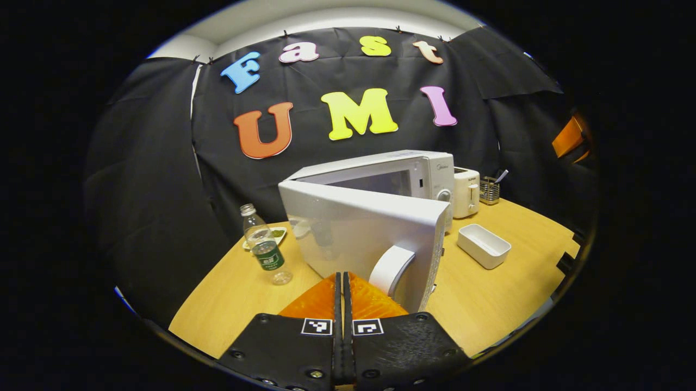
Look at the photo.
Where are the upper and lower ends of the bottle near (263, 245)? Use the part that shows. (245, 204) and (285, 283)
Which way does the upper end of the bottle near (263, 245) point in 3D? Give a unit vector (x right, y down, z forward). (-0.24, -0.95, -0.17)
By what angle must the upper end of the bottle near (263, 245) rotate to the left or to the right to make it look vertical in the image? turn it right by 27°
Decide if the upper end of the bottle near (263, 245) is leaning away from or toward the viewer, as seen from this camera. toward
